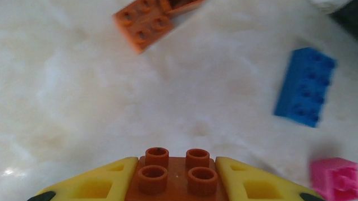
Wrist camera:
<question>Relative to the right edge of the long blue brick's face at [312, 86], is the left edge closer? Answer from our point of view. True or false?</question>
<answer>true</answer>
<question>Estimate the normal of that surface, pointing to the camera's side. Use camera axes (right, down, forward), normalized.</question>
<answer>[0.19, 0.03, -0.98]</answer>
